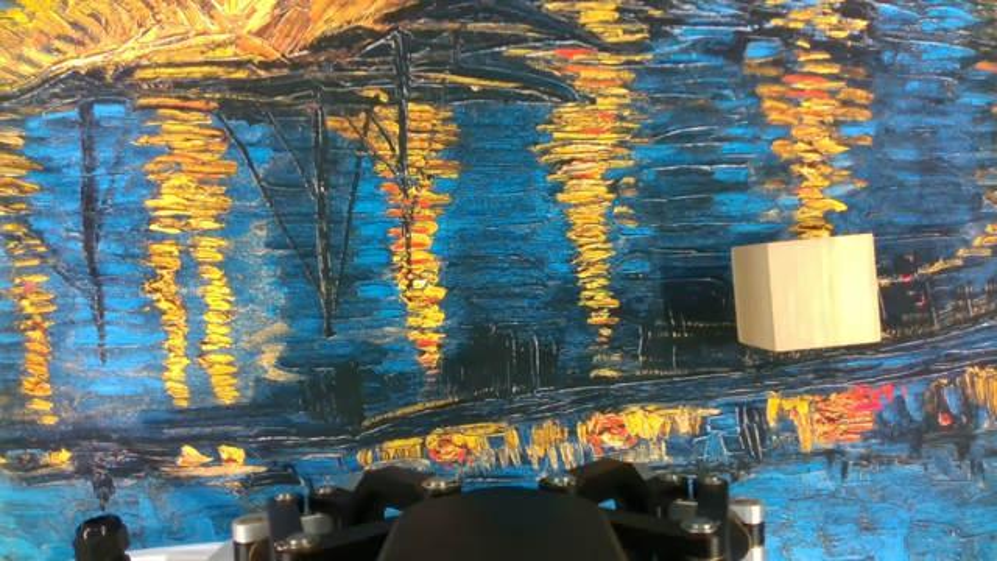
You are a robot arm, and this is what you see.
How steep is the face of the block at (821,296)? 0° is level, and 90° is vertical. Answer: 1°.
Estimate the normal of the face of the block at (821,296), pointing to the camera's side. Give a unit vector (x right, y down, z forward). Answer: (-0.01, -0.01, -1.00)
